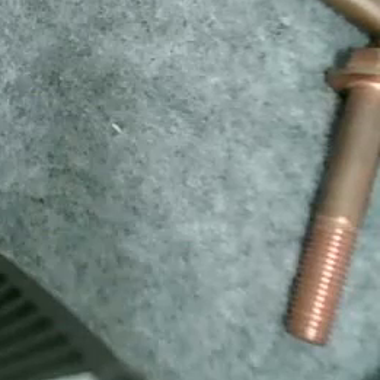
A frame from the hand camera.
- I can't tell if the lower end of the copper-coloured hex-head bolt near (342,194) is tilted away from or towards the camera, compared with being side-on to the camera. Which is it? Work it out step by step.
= Ends: lower (309,341); upper (375,47)
Axis, upper to lower (right, down, forward): (-0.27, 0.94, -0.23)
Result: towards
